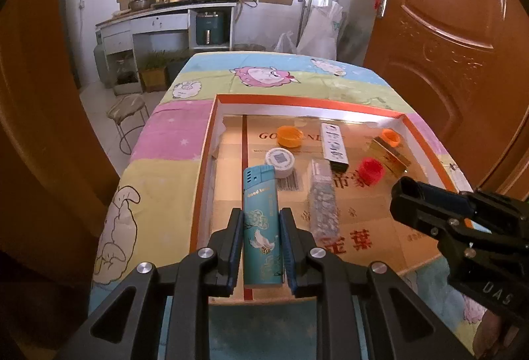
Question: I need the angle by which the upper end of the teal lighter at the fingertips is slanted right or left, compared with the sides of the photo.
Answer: left by 3°

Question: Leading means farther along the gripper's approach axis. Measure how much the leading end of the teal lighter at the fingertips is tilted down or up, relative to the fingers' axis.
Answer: up by 36°

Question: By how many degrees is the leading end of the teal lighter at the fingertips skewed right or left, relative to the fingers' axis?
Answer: left by 4°

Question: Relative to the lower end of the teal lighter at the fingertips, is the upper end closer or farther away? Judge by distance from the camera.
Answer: farther away

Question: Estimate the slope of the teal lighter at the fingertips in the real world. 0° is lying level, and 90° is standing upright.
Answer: 4°

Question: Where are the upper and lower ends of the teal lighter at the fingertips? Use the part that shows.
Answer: (x=257, y=165) and (x=265, y=287)

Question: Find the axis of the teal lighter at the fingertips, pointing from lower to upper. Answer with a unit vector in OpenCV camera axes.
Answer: x=-0.06, y=-0.83, z=0.55

